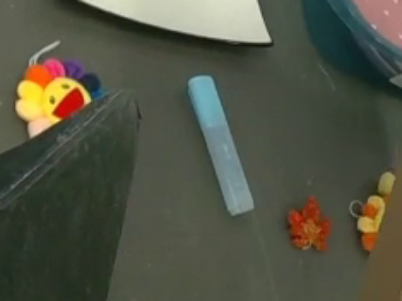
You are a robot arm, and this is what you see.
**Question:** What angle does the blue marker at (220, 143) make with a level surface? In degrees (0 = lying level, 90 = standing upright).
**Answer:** 3 deg

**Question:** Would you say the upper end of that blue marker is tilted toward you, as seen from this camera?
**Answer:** No

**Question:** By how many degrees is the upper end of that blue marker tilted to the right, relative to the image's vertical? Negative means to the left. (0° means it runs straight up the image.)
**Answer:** -17

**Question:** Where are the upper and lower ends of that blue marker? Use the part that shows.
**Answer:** (199, 75) and (242, 213)

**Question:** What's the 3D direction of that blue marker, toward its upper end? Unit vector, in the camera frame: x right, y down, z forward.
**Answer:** (-0.29, -0.93, 0.22)

